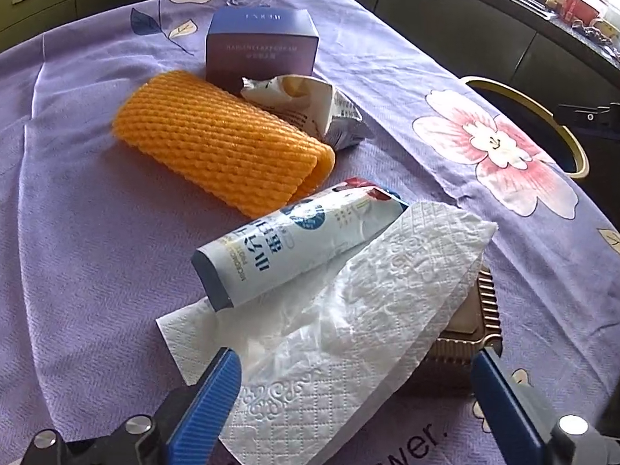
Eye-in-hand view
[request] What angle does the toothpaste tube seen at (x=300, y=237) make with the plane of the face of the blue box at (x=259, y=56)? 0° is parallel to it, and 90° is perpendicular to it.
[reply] 34 degrees.
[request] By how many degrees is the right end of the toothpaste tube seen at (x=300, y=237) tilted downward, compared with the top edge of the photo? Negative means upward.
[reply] -27
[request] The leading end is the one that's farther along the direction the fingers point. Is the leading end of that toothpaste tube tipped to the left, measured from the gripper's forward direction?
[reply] No.
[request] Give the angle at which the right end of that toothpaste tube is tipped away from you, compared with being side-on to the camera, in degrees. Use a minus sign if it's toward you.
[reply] 42
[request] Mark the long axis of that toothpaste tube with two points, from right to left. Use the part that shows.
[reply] (x=399, y=189) and (x=202, y=288)
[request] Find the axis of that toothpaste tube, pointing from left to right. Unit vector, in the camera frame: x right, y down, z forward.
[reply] x=0.69, y=-0.34, z=0.64
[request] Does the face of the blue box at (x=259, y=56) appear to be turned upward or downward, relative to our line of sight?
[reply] Downward.
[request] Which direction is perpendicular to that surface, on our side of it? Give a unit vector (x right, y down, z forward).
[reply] x=0.17, y=0.72, z=-0.68
